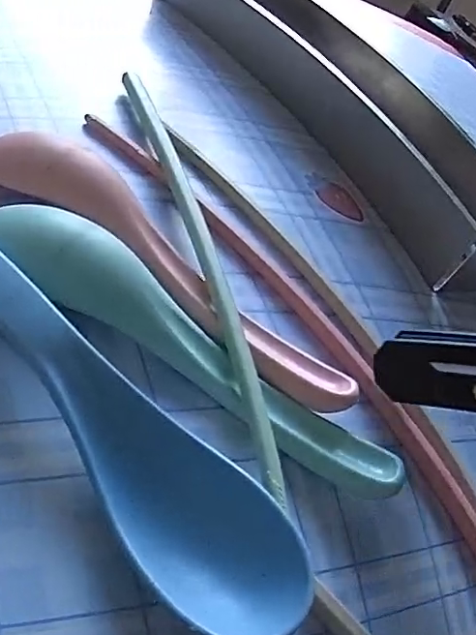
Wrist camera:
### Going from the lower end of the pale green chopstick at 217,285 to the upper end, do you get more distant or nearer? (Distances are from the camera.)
more distant

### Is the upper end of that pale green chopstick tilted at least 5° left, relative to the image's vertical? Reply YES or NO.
YES

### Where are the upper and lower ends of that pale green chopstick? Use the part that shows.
126,73 and 279,509

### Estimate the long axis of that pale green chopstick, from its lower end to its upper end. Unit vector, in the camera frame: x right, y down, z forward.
x=-0.24, y=-0.77, z=0.59

